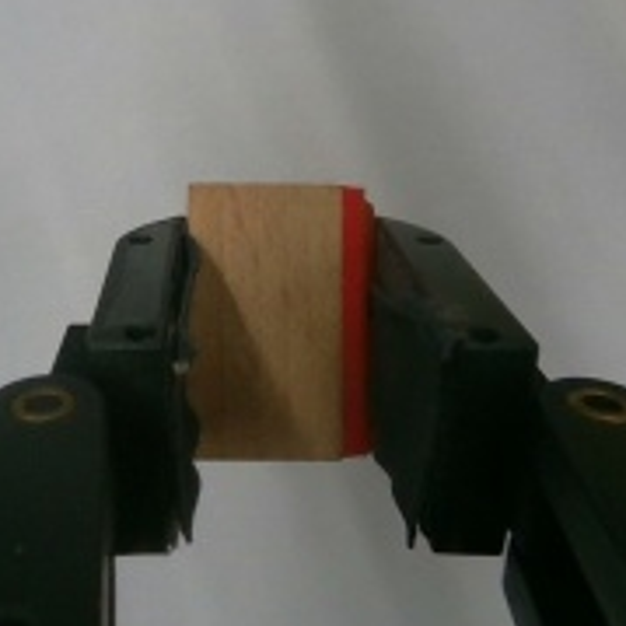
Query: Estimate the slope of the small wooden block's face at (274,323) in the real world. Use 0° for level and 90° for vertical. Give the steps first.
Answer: Normal (right, down, forward): (0.04, 0.06, -1.00)
Up: (0.16, -0.15, -0.98)
Result: 14 deg.
